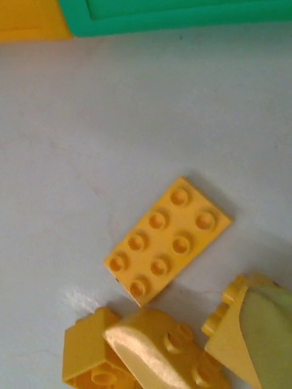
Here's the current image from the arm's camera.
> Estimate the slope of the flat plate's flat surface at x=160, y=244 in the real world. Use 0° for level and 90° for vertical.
0 degrees
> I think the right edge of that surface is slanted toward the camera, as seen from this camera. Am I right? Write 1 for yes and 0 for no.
1
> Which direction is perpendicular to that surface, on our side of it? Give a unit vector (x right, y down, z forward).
[-0.39, -0.03, -0.92]
